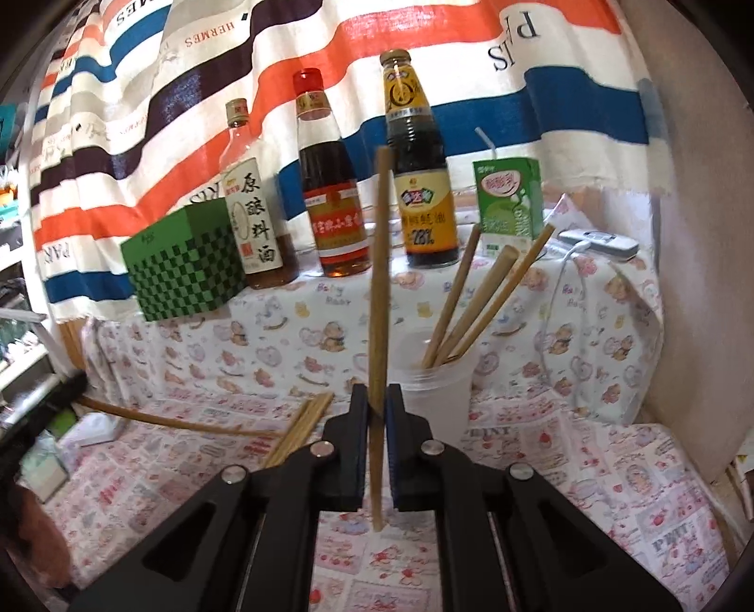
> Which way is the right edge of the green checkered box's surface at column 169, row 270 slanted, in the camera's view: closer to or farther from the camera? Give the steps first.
Normal (right, down, forward): [-0.14, 0.42, -0.90]
Result: Closer to the camera.
